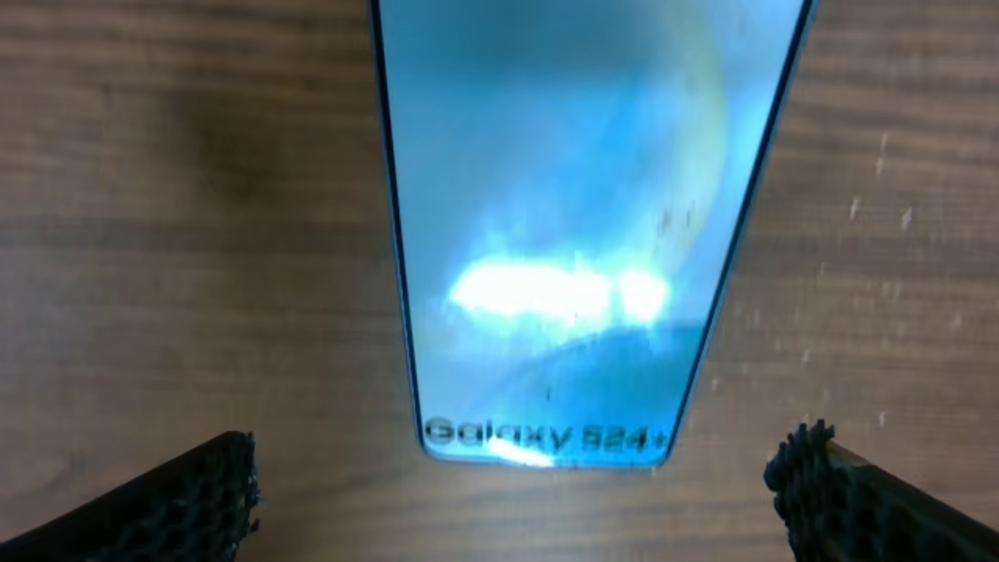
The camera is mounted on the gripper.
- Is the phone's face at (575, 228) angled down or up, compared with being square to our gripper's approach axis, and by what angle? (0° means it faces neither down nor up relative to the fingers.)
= down by 8°
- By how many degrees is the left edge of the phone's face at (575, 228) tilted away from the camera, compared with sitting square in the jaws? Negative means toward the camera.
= 2
